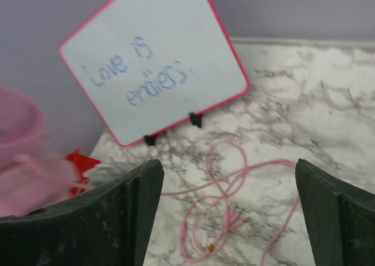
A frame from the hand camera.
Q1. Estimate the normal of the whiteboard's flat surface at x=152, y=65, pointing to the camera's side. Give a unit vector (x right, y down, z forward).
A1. [-0.45, 0.39, -0.80]

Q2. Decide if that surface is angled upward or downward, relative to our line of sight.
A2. Downward

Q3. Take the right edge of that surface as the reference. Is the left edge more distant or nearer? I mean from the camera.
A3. More distant

